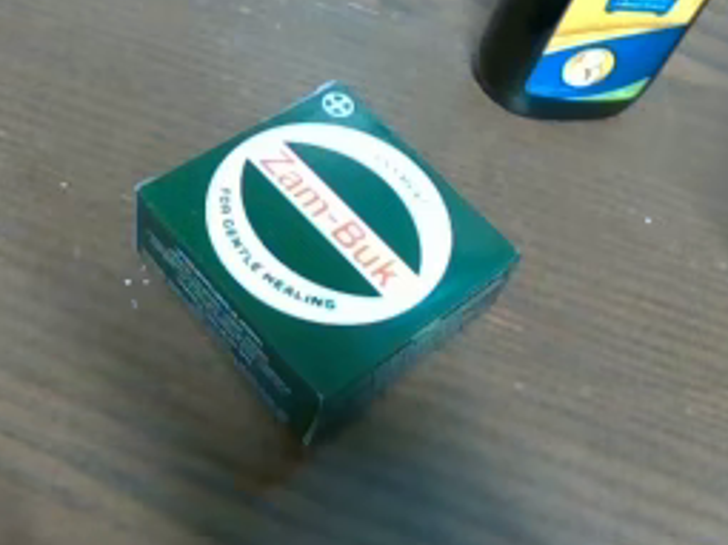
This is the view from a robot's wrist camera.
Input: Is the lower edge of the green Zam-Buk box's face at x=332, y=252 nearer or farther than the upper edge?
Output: nearer
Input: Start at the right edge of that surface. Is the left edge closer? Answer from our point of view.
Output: yes
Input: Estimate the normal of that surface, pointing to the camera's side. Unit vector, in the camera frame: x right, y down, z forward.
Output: x=0.23, y=-0.53, z=-0.82
